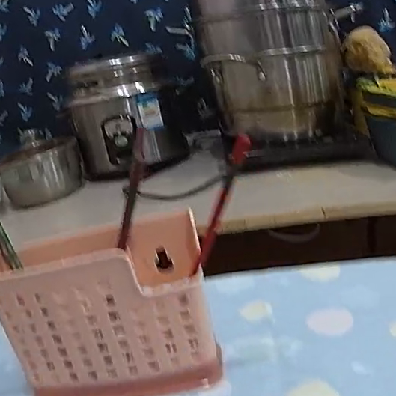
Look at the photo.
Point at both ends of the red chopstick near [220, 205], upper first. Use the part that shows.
[244, 134] and [196, 277]
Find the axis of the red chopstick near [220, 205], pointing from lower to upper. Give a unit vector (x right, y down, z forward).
x=0.27, y=-0.87, z=-0.41
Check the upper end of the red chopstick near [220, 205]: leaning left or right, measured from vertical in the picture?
Right.
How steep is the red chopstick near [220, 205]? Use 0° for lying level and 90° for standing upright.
62°.
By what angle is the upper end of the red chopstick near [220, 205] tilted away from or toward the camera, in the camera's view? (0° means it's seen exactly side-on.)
Toward by 25°.
